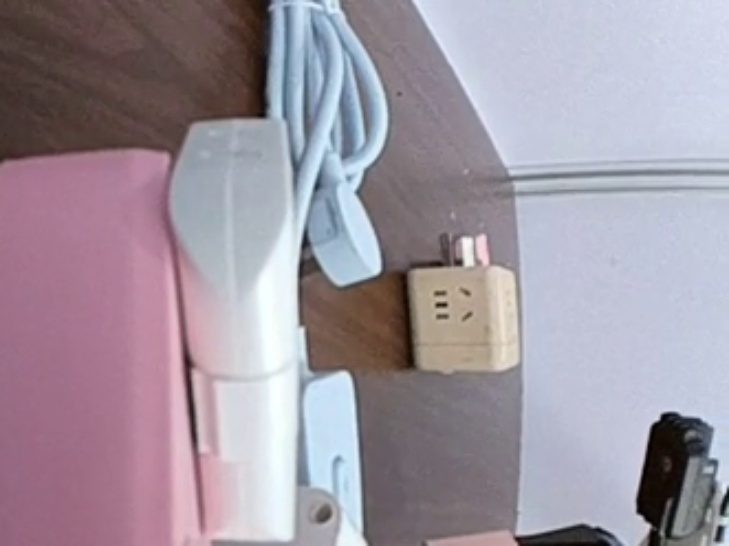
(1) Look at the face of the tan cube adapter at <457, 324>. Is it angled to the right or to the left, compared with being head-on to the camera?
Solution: left
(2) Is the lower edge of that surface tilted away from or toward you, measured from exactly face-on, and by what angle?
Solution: 0°
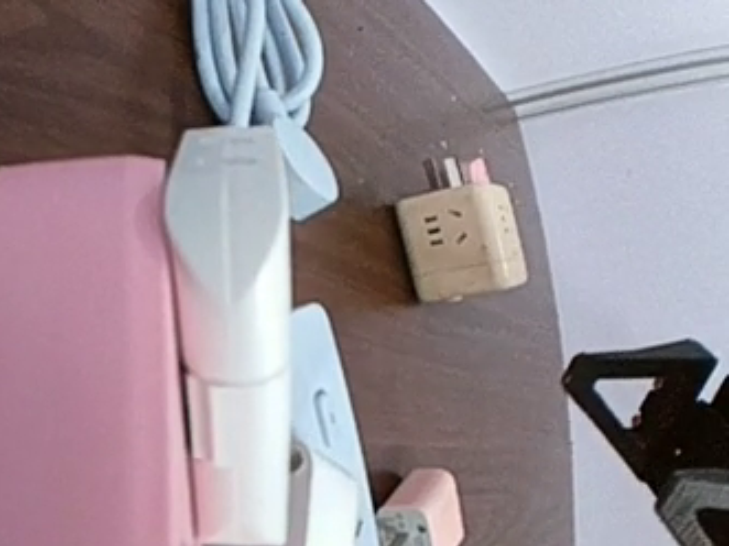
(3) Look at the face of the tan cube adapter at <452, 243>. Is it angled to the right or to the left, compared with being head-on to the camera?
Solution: left
